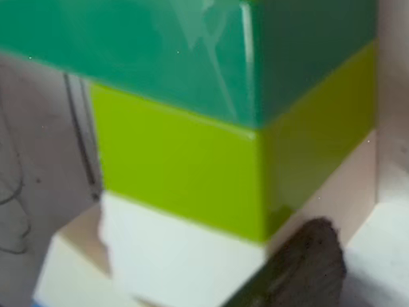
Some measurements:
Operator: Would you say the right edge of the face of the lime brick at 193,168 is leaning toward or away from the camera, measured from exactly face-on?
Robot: Toward the camera.
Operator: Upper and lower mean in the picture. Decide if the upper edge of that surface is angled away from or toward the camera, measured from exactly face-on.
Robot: Toward the camera.
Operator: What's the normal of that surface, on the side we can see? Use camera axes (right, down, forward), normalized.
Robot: (-0.67, 0.50, -0.55)
